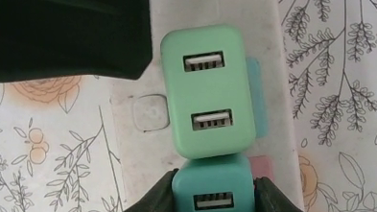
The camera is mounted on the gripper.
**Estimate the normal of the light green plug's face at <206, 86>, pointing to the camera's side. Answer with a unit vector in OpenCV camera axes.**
x=-0.07, y=-0.06, z=-1.00

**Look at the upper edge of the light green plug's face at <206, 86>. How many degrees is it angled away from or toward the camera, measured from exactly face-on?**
6 deg away from the camera

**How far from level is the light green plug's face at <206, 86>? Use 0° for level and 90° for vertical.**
6 deg

